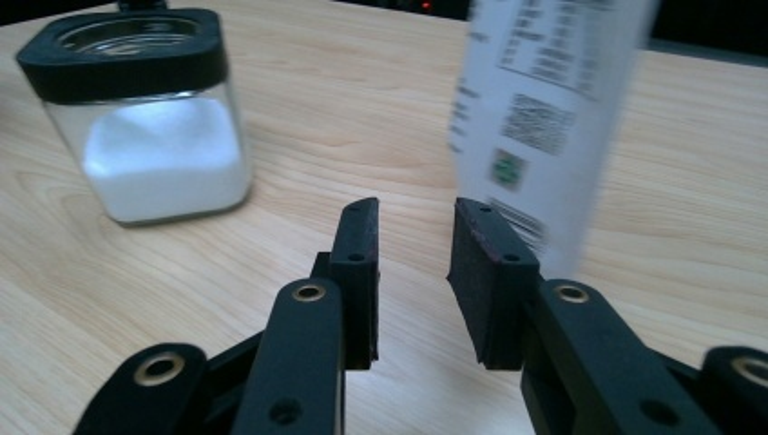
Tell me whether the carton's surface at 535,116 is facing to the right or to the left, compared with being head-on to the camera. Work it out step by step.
Normal (right, down, forward): (-0.79, 0.18, -0.59)
Result: left
